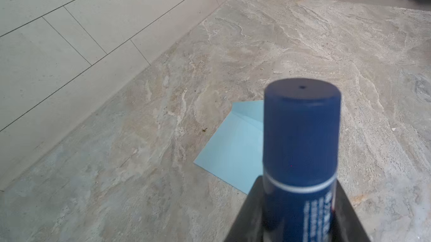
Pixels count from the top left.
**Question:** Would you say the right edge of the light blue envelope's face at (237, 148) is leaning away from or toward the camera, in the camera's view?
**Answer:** Toward.

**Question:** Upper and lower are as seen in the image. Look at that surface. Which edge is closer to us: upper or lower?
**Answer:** Lower.

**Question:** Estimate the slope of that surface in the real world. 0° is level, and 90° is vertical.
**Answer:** 0°.

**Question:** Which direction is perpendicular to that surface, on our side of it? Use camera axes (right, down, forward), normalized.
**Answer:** x=-0.37, y=-0.55, z=-0.75

